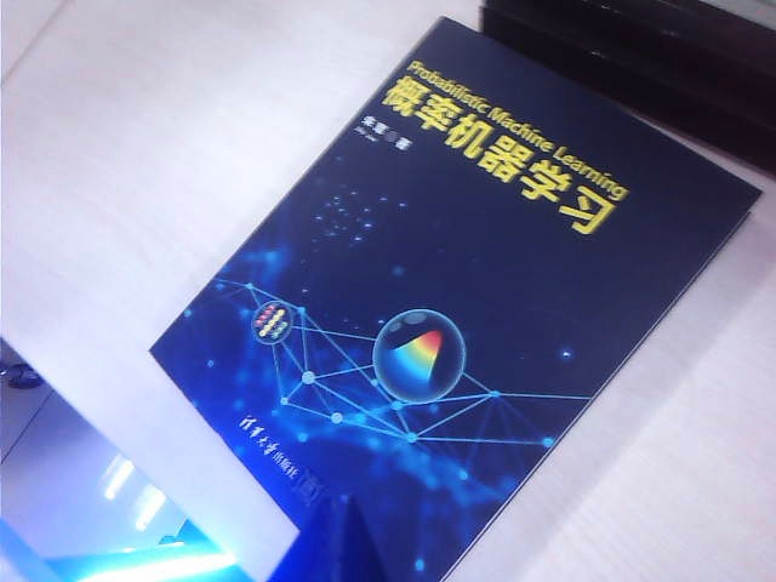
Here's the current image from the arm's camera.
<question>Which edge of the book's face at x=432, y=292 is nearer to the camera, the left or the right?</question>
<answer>Right</answer>
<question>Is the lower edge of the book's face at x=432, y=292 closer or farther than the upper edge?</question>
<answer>Closer</answer>
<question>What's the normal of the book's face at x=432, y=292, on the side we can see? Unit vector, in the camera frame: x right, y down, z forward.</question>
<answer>[-0.26, -0.24, -0.93]</answer>
